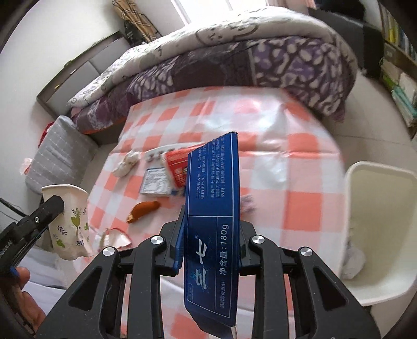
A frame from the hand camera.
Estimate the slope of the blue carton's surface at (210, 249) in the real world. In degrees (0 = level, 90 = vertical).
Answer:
22°
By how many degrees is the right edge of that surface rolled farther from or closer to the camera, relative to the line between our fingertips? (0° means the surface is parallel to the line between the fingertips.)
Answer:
35° closer to the camera
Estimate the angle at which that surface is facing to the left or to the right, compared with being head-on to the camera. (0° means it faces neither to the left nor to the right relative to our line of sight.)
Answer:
35° to the left
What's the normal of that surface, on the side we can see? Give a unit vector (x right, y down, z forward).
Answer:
x=-0.57, y=-0.15, z=-0.81
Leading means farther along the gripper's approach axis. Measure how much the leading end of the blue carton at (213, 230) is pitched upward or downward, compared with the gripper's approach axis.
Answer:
67° upward
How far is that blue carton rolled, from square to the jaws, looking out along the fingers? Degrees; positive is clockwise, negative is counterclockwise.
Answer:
2
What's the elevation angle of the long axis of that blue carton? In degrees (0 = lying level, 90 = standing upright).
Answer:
21°
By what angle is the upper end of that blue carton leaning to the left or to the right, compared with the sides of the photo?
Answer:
2° to the right
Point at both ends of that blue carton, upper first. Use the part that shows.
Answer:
(216, 131) and (208, 326)
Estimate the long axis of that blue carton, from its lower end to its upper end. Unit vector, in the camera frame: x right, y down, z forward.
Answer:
x=0.04, y=-0.99, z=0.14
